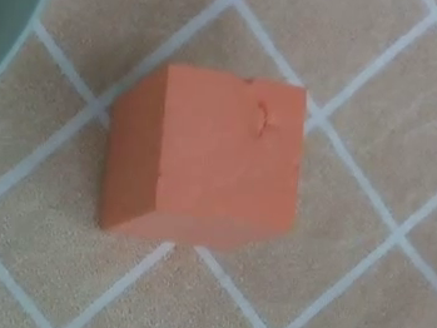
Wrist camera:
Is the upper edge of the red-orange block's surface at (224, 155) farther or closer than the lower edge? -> farther
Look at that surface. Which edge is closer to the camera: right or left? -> the left edge
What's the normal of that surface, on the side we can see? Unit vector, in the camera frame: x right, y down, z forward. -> [0.46, -0.17, -0.87]
